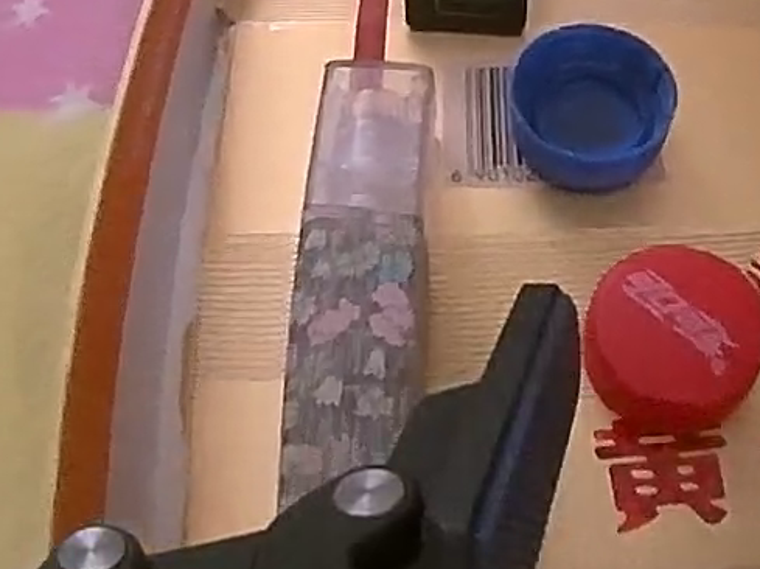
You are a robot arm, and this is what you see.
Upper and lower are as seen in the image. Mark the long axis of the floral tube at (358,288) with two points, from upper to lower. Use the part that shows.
(391,61) and (340,516)
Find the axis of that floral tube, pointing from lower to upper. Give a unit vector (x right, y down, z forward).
x=0.11, y=-0.89, z=0.44
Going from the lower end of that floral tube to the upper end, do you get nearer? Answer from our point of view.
no
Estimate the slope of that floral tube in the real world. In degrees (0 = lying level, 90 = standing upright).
3 deg
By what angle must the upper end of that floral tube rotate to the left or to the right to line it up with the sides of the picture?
turn it left by 6 deg
